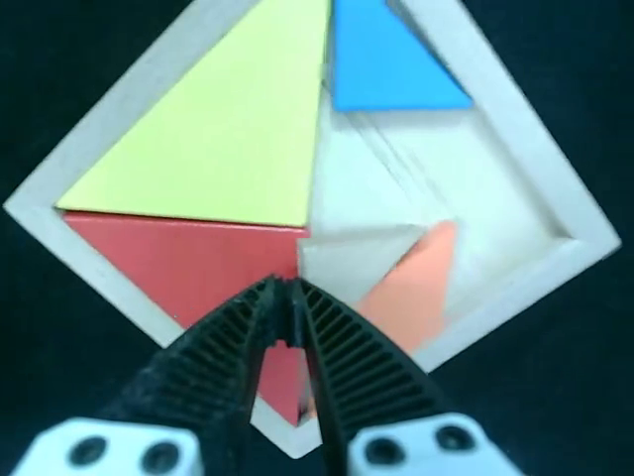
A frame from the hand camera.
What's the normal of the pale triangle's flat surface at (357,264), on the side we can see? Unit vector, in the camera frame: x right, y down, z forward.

[0.05, 0.34, -0.94]

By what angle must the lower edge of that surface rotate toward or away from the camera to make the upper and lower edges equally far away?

Turn it 23 degrees toward the camera.

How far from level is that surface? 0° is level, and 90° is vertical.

1 degree.

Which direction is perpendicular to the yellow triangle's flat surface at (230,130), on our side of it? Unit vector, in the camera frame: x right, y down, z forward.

[0.02, 0.31, -0.95]

